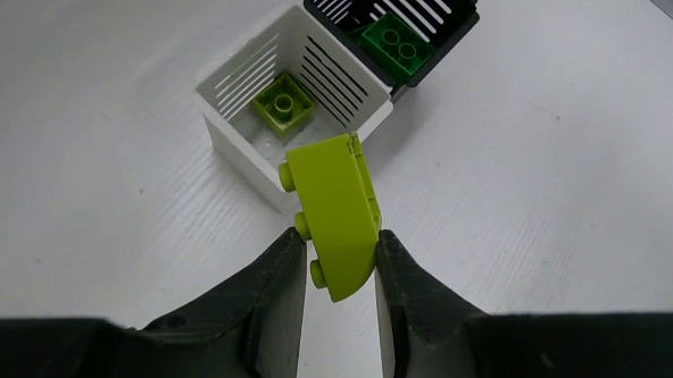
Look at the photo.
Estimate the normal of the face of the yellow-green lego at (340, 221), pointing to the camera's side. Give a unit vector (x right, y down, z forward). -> (-0.14, 0.18, -0.97)
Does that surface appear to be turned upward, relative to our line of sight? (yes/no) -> No
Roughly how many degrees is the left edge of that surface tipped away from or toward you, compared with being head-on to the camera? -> Away from me by 8°
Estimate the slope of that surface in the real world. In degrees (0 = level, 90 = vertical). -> 27°
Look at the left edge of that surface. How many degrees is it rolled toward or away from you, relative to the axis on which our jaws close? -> Away from me by 5°
